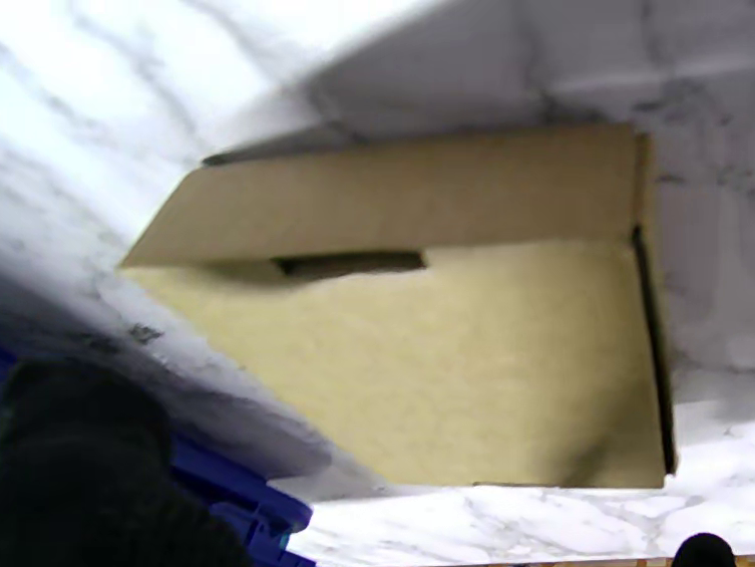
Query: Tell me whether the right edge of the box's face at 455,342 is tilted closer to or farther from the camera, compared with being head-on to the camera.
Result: Closer
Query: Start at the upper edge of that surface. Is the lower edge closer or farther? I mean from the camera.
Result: Farther
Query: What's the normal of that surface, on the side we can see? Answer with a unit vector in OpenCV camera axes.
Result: [-0.30, 0.74, -0.61]
